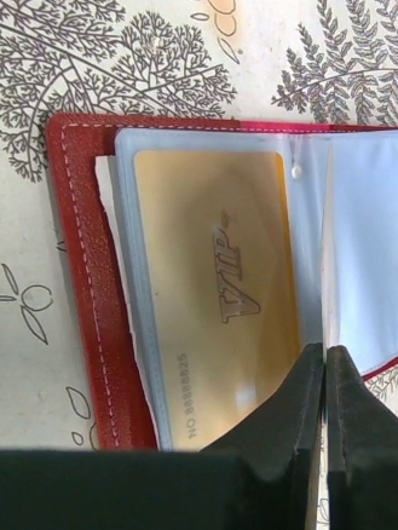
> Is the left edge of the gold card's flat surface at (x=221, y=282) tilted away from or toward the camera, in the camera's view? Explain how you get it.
Normal (right, down, forward): (0.56, 0.05, -0.83)
Result: toward
